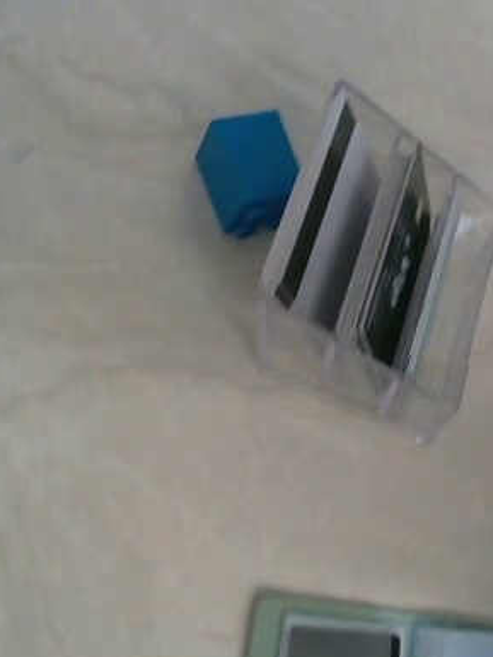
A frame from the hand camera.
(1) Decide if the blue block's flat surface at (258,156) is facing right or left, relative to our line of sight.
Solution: right
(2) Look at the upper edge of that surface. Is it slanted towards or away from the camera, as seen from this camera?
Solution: away
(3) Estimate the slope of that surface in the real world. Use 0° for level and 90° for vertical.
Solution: 2 degrees
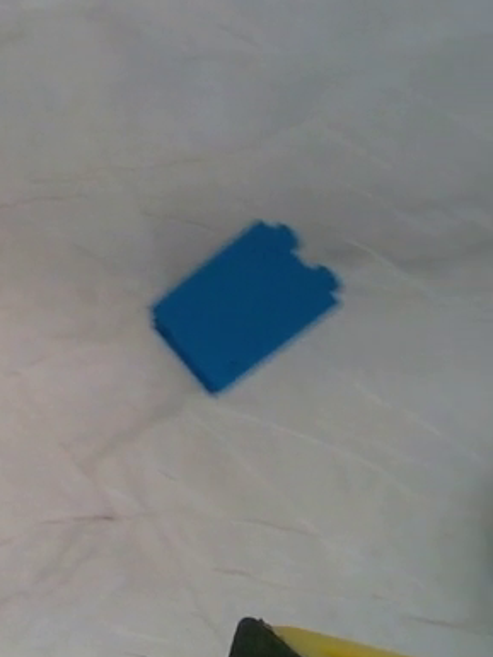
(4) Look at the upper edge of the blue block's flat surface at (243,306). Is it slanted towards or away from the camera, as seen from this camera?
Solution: away
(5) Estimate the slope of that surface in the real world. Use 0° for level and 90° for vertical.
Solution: 0 degrees
